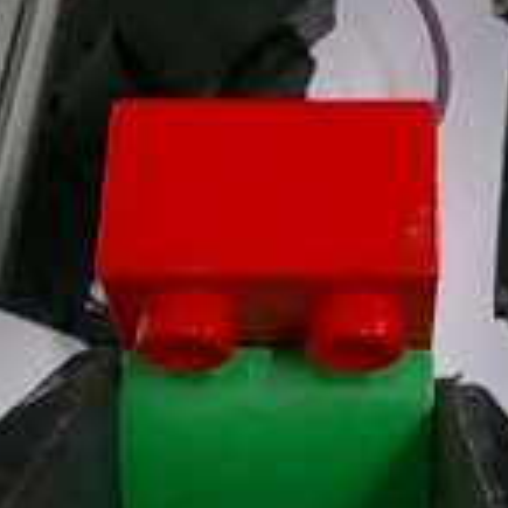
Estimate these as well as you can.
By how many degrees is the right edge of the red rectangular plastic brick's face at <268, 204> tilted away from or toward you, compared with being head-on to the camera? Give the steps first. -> Normal (right, down, forward): (-0.08, -0.45, -0.89)
Result: 4° toward.
